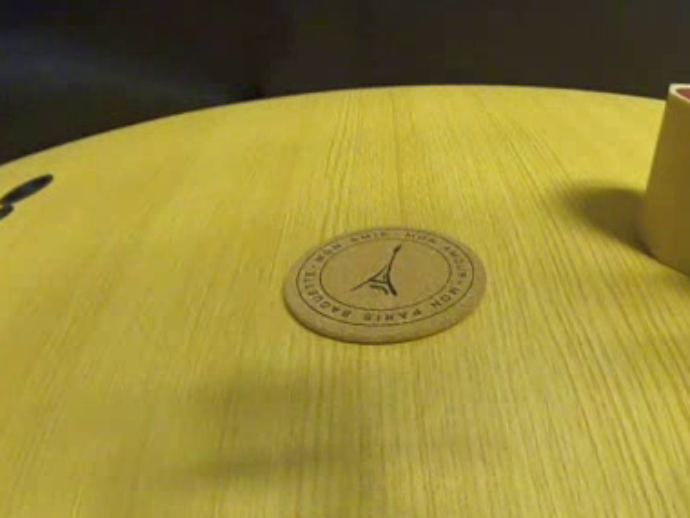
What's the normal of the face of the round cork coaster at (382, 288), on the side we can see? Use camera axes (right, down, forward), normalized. x=-0.09, y=-0.82, z=-0.56
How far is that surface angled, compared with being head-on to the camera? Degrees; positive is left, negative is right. 4
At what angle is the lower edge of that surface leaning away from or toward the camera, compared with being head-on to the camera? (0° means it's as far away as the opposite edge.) 52° toward the camera
